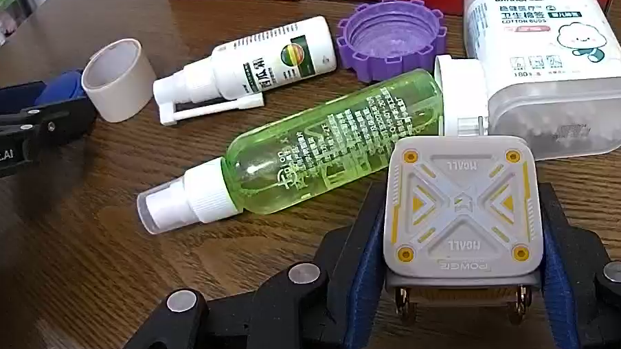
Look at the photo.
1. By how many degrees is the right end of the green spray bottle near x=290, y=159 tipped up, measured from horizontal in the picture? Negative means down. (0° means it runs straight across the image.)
24
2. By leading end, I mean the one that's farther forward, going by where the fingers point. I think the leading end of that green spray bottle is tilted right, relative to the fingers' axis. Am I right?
Yes
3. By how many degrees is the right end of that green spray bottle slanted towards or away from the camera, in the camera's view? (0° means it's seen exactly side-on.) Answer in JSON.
{"direction": "towards", "degrees": 8}
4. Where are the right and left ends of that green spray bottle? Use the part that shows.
x=441, y=92 and x=143, y=225
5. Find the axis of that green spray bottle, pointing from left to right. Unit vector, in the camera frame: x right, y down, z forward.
[0.91, -0.41, -0.10]
